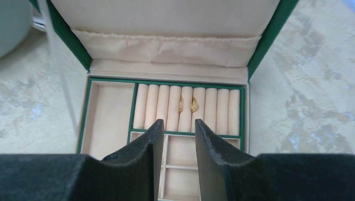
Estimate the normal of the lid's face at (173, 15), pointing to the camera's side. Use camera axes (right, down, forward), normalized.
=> x=-0.06, y=0.86, z=-0.51
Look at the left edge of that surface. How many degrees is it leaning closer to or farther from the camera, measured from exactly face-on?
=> Farther from the camera by 6°.
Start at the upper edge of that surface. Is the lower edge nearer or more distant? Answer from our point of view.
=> More distant.
